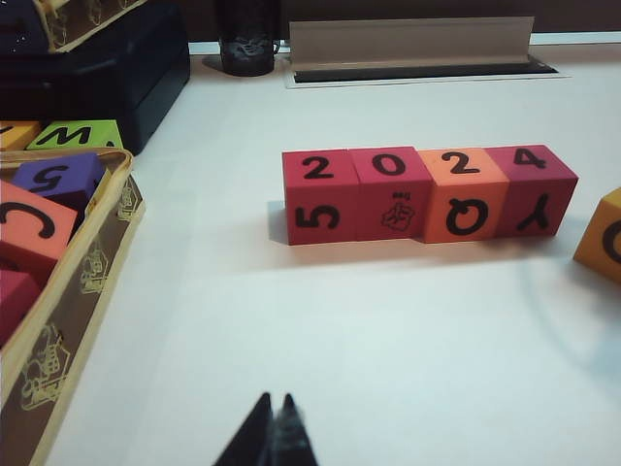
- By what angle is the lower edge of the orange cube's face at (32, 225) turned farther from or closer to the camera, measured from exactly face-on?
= 48 degrees closer
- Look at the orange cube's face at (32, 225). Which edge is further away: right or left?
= Right
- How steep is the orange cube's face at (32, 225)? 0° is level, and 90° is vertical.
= 37 degrees
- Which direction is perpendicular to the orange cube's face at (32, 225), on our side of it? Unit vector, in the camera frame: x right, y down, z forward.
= x=0.59, y=-0.70, z=-0.40
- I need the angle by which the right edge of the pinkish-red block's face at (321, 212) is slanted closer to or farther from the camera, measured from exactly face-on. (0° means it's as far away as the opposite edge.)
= 8 degrees farther
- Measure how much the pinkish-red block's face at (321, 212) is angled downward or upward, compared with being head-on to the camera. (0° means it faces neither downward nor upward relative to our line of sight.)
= 36 degrees down
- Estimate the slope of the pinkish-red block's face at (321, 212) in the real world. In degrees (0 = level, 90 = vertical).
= 89 degrees
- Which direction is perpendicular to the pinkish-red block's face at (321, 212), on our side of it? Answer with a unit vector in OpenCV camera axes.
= x=0.09, y=0.62, z=-0.78
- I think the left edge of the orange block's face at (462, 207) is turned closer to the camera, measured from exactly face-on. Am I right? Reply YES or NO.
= YES
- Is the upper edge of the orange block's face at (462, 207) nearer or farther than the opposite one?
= Nearer
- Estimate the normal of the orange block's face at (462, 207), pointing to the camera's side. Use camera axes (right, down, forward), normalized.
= x=0.08, y=0.61, z=-0.79
